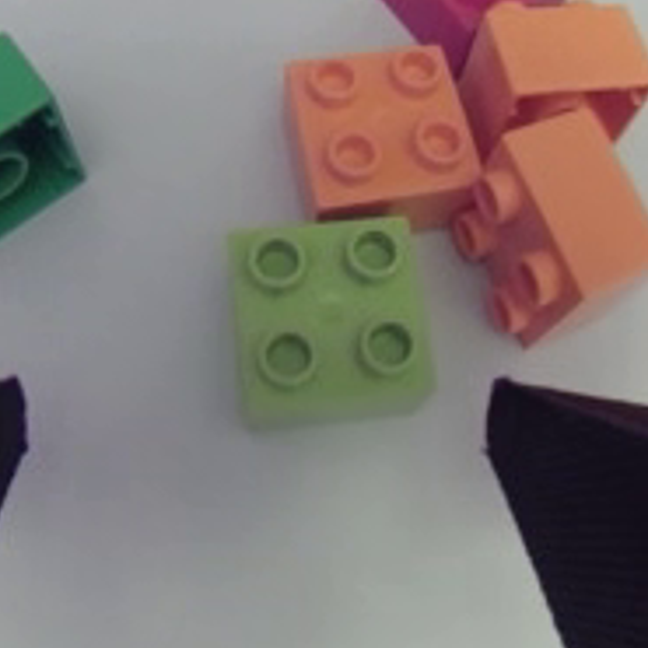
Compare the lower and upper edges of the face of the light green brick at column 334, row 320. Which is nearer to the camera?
The lower edge
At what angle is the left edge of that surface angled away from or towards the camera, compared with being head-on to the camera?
4° towards the camera
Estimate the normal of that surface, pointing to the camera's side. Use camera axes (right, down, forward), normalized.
x=0.06, y=-0.31, z=-0.95
